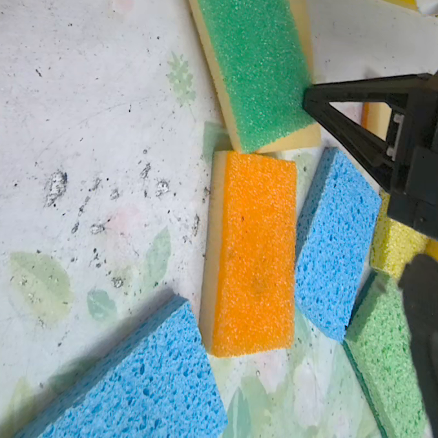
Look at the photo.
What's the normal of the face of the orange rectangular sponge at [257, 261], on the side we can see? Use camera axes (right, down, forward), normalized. [0.64, 0.11, -0.76]
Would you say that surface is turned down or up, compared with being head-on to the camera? down
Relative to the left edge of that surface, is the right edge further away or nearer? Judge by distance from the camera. further away
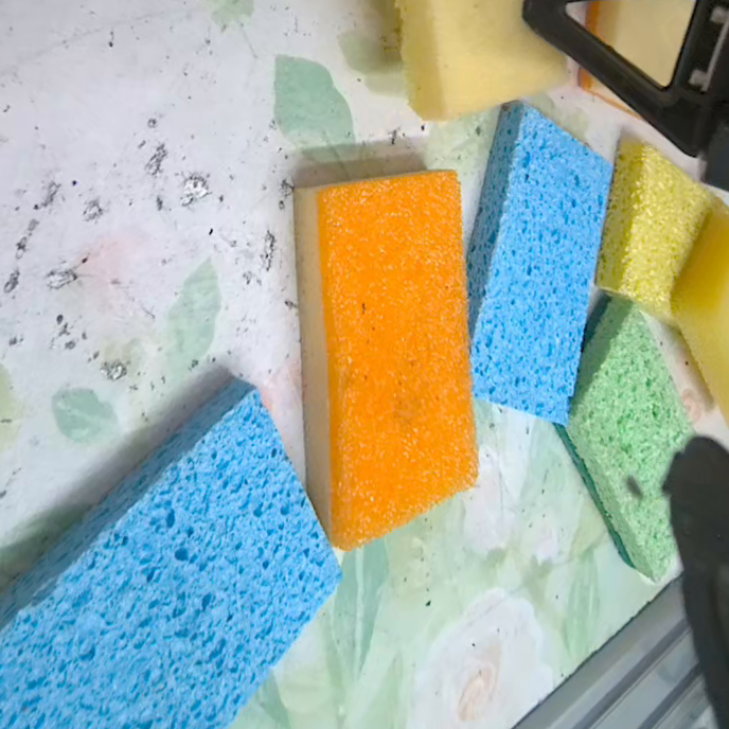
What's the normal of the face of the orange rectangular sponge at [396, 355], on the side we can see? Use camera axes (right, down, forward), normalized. [0.65, 0.22, -0.73]
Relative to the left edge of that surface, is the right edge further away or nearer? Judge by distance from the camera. further away
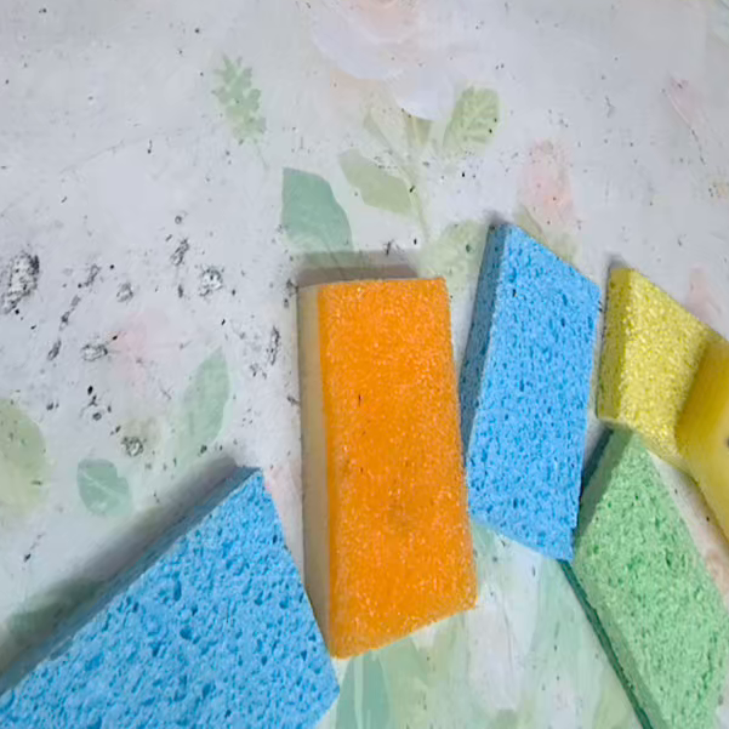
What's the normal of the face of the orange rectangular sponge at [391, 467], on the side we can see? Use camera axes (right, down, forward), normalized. [0.63, 0.00, -0.78]
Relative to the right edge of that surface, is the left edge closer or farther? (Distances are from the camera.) closer
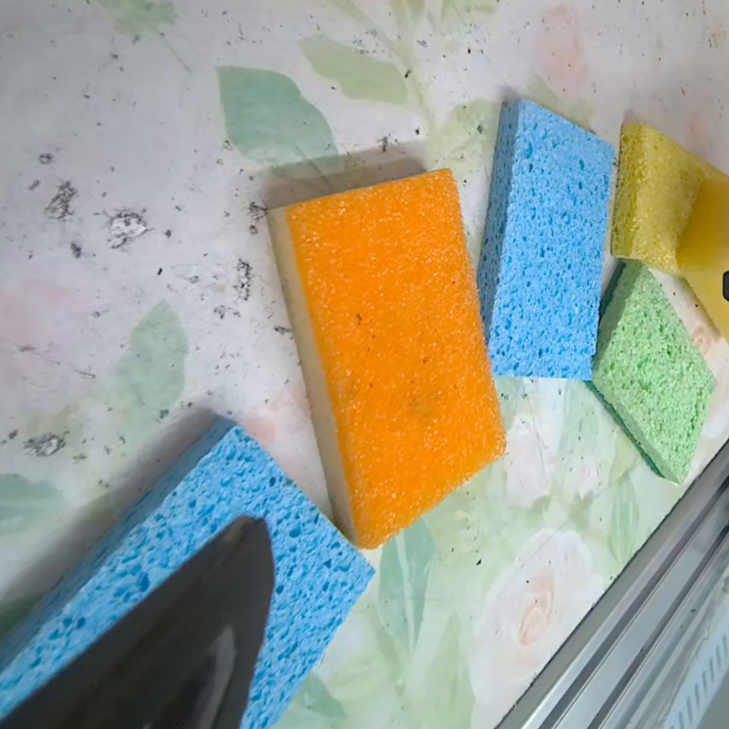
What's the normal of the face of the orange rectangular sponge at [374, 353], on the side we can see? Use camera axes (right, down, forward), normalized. [0.54, 0.13, -0.83]
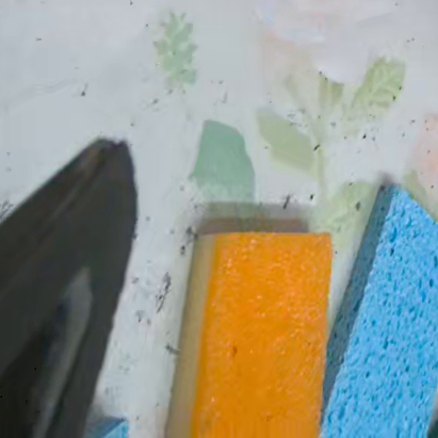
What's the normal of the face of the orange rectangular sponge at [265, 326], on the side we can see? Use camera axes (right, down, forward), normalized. [0.60, 0.03, -0.80]
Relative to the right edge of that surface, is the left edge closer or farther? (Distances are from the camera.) closer
